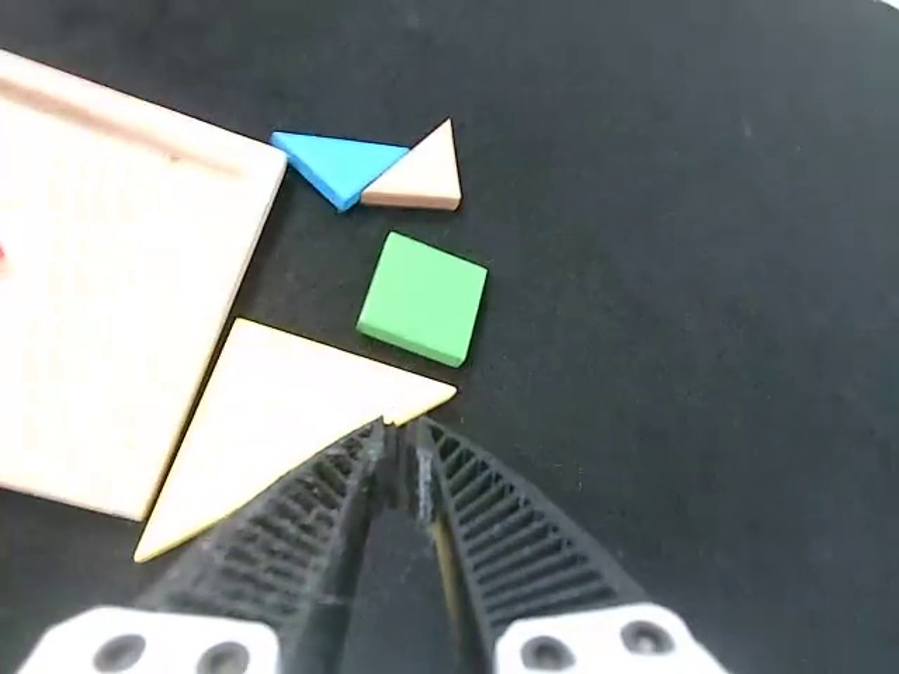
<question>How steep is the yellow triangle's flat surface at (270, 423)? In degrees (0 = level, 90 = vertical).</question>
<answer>1 degree</answer>
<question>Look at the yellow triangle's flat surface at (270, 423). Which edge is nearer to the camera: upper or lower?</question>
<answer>The lower edge</answer>
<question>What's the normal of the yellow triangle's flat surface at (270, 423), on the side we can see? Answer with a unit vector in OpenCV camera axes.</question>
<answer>(0.26, -0.32, -0.91)</answer>
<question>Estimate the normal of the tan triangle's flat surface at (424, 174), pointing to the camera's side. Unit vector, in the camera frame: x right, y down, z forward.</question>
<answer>(0.27, -0.31, -0.91)</answer>
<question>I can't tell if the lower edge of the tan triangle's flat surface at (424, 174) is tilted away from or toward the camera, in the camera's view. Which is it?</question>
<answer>Toward the camera</answer>
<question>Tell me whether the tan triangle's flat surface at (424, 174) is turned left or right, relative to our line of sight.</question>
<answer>Right</answer>
